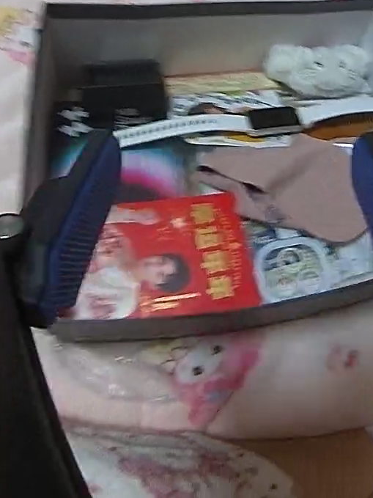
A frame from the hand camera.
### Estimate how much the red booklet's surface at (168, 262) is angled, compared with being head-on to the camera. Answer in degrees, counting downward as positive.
-15

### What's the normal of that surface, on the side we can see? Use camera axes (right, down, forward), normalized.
x=0.01, y=-0.29, z=-0.96

